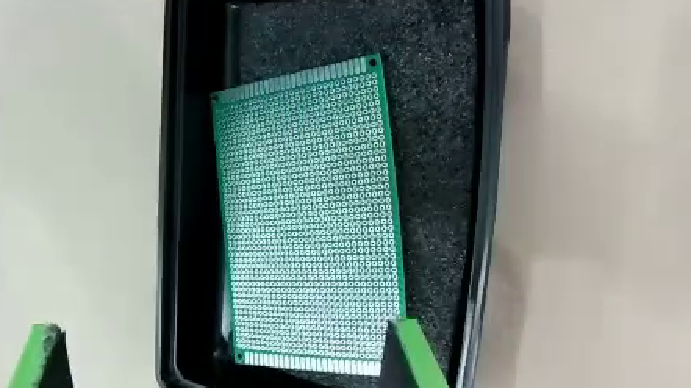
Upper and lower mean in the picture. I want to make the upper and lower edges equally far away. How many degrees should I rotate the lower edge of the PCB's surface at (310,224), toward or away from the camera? turn it toward the camera by 7°
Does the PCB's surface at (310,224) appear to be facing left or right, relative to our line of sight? left
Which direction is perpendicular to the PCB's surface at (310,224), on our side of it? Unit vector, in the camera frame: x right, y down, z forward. [-0.37, 0.07, -0.93]
